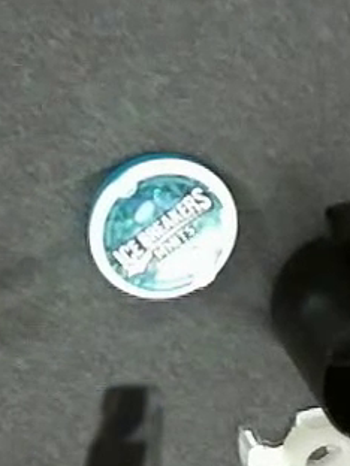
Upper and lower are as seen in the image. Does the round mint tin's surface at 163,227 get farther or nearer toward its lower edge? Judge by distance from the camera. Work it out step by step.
Normal (right, down, forward): [0.17, 0.37, -0.91]
Result: Farther.
